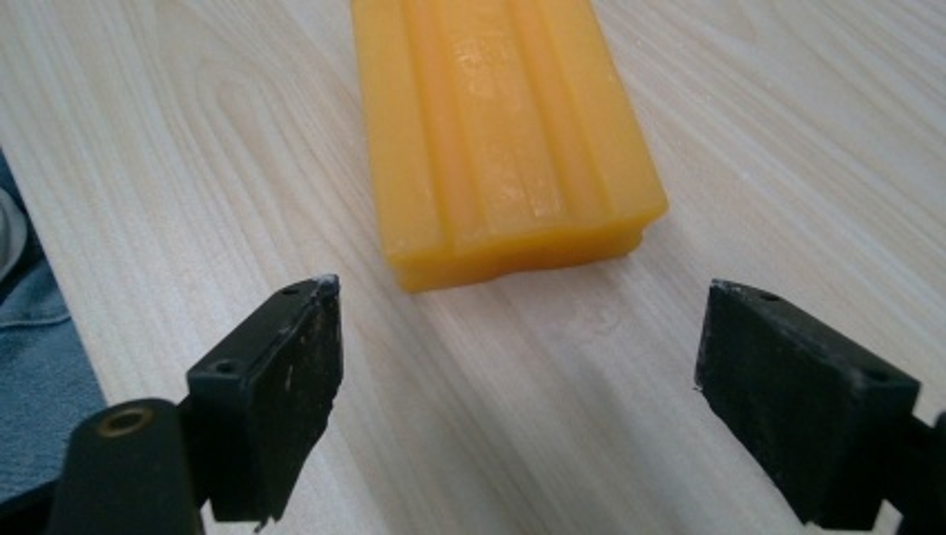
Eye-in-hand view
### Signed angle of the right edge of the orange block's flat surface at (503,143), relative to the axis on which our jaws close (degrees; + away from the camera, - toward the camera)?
0

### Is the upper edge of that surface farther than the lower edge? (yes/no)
Yes

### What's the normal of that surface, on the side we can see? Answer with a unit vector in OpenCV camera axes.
(0.01, -0.34, -0.94)

